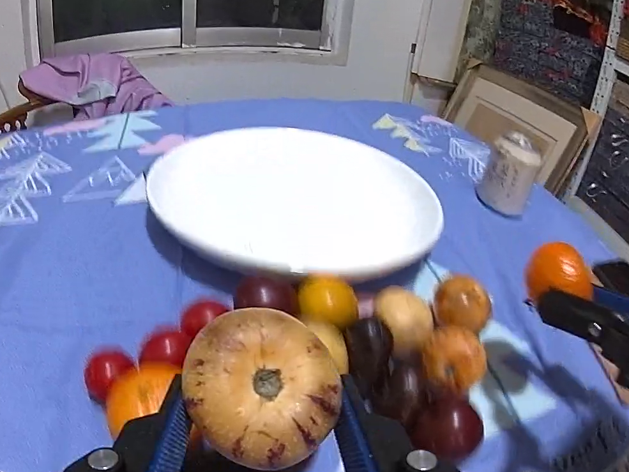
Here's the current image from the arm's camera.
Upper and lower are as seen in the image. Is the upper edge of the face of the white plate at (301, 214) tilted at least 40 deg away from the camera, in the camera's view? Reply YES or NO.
YES

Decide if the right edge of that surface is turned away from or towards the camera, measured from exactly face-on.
Away from the camera

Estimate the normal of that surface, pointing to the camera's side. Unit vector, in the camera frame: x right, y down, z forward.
x=0.14, y=-0.81, z=-0.57

